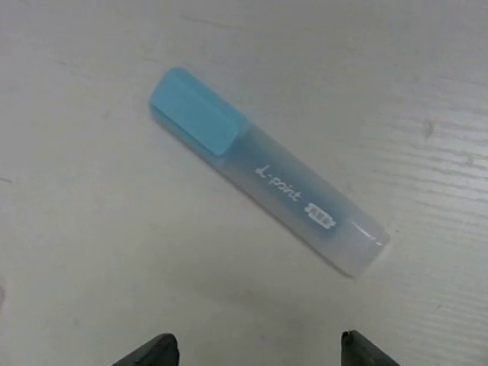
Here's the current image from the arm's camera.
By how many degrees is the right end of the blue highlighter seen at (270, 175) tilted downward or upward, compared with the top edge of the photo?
Downward by 39°
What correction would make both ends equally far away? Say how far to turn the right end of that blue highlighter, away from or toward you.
Turn it away from me by 8°
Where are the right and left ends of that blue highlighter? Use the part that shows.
(374, 260) and (157, 83)
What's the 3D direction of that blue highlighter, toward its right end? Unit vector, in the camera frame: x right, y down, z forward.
(0.77, 0.61, -0.16)
